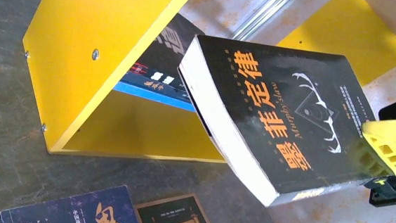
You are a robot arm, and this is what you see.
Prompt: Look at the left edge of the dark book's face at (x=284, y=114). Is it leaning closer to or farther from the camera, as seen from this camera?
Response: Closer

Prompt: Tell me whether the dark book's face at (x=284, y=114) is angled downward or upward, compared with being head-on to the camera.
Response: Up

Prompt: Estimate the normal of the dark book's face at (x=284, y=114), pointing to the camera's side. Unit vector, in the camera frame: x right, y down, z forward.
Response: [0.51, -0.53, -0.68]

